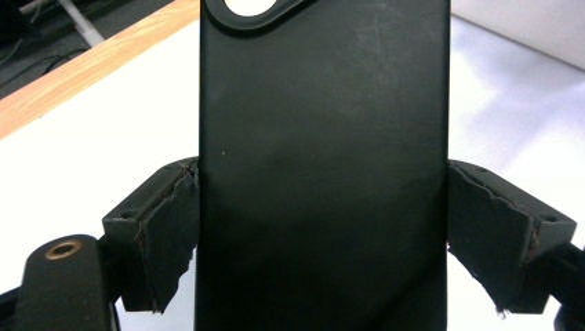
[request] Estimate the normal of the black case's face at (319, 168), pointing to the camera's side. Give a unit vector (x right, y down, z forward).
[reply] (0.00, 0.08, -1.00)
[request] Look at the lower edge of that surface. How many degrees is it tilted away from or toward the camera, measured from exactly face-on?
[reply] 5° away
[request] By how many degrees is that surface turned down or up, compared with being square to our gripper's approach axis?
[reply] 13° up
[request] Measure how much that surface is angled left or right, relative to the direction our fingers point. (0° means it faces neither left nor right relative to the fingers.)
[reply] 0°
